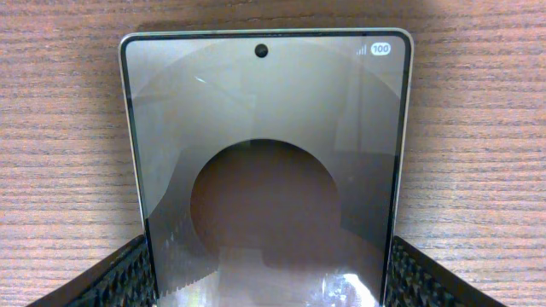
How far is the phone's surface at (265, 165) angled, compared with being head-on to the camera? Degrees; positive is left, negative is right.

2

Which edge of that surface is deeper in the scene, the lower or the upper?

Lower.

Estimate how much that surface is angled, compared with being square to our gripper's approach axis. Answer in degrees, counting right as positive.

0

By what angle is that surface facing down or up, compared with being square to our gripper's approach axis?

11° up.

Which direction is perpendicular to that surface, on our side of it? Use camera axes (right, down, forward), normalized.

x=-0.01, y=0.26, z=-0.97

